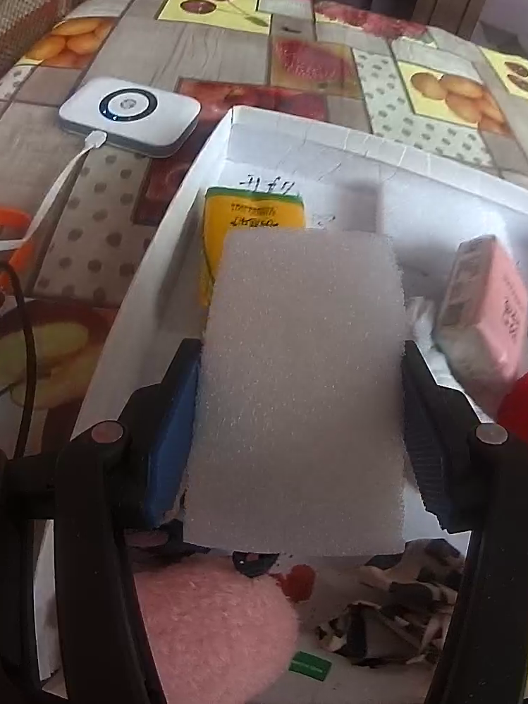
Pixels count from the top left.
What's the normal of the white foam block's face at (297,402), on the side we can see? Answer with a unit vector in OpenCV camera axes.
(-0.02, -0.30, -0.95)
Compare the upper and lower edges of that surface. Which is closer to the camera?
the lower edge
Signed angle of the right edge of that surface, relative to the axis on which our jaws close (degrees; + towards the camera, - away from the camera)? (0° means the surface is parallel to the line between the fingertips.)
-2
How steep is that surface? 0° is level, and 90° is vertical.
11°
